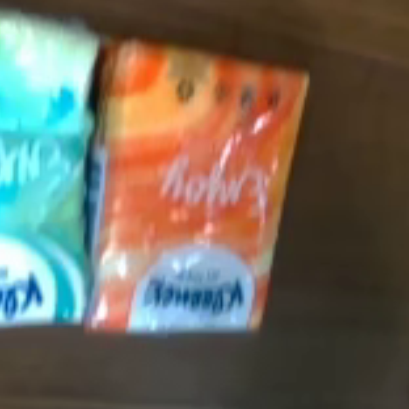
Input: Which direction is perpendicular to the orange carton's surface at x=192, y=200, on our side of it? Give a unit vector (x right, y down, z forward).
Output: x=0.41, y=0.27, z=-0.87
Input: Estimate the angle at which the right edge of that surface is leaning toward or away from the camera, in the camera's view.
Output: Away from the camera by 25 degrees
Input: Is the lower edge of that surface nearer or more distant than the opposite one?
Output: More distant
